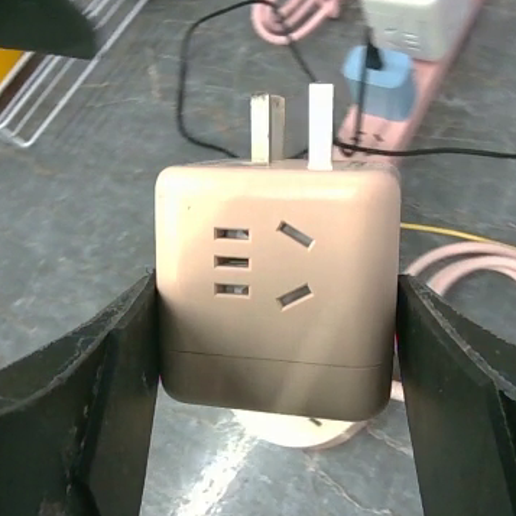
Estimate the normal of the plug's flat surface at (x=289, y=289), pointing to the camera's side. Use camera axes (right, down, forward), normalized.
[-0.24, 0.20, -0.95]
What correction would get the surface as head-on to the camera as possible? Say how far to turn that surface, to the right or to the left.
turn it right by 11 degrees
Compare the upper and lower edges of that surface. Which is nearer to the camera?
upper
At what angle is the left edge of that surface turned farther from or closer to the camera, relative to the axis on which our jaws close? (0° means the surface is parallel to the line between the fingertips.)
farther by 11 degrees
